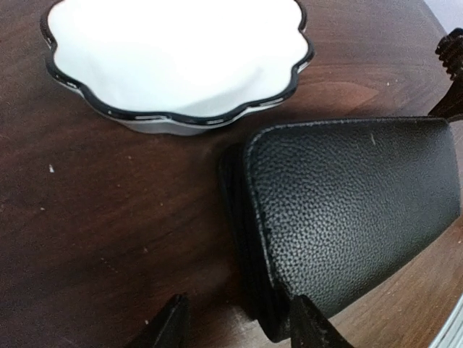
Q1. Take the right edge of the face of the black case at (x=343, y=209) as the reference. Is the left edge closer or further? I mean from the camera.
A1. closer

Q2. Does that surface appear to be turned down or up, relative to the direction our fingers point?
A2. up

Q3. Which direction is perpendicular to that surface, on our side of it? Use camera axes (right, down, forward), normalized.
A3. (0.27, -0.17, -0.95)

